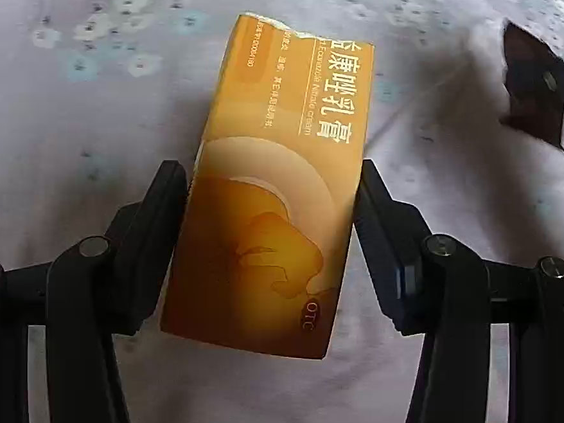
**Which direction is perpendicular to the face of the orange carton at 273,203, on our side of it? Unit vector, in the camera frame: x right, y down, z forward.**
[0.08, -0.14, -0.99]

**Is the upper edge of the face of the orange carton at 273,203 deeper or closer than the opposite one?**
Deeper

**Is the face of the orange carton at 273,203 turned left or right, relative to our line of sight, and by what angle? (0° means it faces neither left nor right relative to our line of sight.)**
Right by 4 degrees

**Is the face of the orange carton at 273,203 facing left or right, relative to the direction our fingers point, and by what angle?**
Right by 3 degrees

